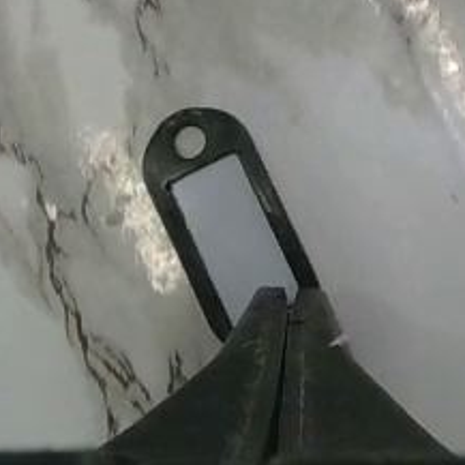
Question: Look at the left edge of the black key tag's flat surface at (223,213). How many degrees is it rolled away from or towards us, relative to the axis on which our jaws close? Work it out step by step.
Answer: Normal (right, down, forward): (-0.24, 0.01, -0.97)
Line between the fingertips: (0.99, -0.01, -0.11)
Result: away from us by 7 degrees

